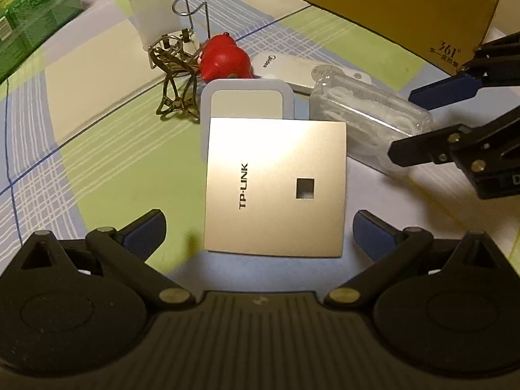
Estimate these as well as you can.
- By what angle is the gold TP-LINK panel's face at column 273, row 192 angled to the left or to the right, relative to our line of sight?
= 2 deg left
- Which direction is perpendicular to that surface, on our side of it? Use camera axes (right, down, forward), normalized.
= [-0.08, 0.03, -1.00]
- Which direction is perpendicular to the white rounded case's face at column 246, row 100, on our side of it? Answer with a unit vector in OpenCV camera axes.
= [-0.08, 0.06, -0.99]
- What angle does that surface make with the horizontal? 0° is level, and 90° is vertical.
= 29 deg
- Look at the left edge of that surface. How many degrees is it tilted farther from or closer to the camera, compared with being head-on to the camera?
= 8 deg farther
